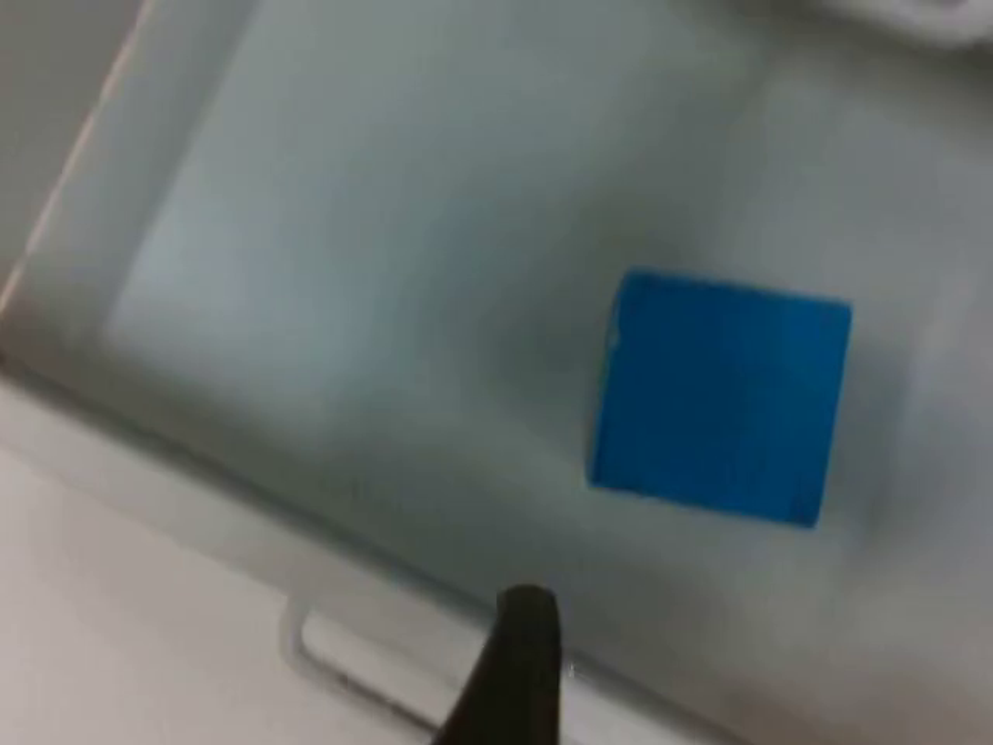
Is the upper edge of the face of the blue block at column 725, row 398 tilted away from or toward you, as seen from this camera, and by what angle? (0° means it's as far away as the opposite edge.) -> 5 degrees away from me
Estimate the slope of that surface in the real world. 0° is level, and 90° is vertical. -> 3 degrees
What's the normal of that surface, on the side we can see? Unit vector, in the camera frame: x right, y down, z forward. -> [-0.06, -0.11, -0.99]
